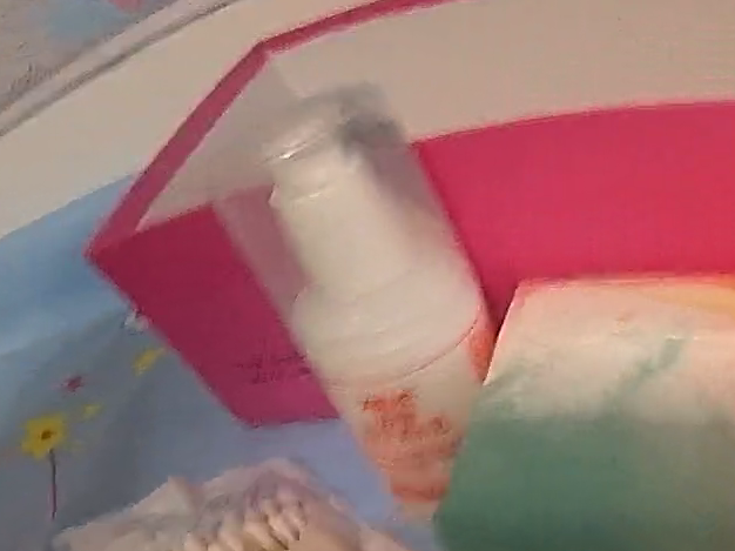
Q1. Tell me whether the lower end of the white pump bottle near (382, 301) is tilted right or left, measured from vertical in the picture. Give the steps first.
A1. Ends: lower (427, 511); upper (325, 97)
Result: right

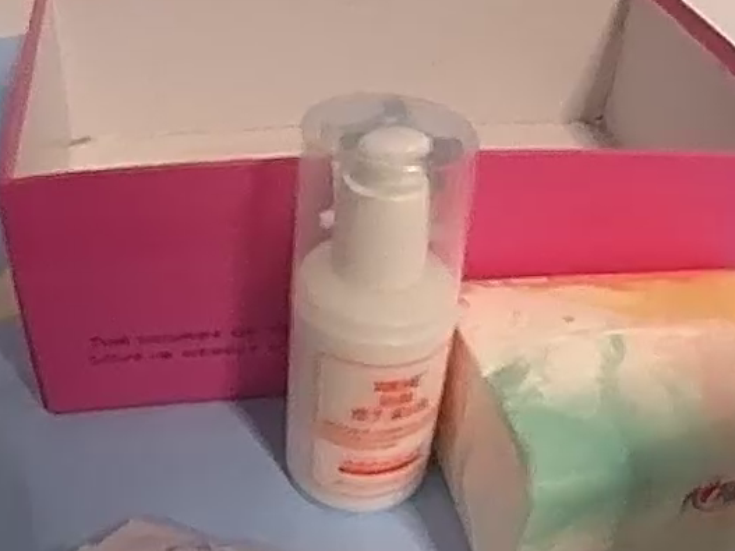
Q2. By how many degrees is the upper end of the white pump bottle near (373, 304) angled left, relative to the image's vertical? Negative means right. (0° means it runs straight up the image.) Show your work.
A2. Ends: upper (394, 96); lower (347, 511)
Result: -6

